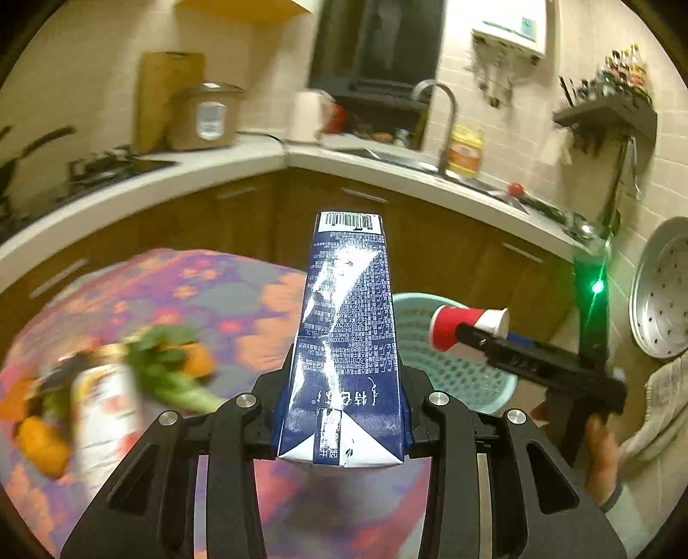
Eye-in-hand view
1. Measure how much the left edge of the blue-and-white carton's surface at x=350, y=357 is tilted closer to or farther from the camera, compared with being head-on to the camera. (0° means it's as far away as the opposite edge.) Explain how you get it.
Normal (right, down, forward): x=0.01, y=-0.70, z=-0.72
Result: closer by 2 deg
